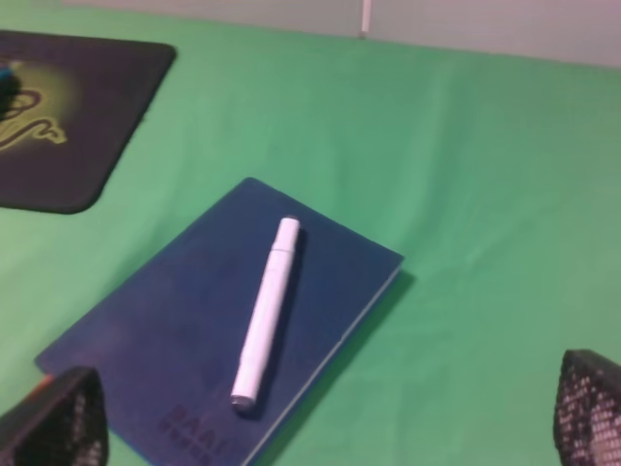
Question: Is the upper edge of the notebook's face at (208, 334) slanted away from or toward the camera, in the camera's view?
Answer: Away from the camera.

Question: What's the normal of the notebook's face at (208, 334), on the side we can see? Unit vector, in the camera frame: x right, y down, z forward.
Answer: [-0.02, -0.65, -0.76]

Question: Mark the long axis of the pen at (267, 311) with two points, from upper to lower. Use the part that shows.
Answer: (291, 216) and (240, 412)

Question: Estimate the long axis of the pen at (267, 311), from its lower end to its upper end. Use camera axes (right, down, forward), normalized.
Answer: [0.18, -0.77, 0.62]

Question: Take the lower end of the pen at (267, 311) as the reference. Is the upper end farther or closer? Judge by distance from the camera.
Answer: Farther.

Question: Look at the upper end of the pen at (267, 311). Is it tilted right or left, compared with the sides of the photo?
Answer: Right.

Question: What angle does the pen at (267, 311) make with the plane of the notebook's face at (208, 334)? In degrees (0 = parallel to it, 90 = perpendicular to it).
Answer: 2°.

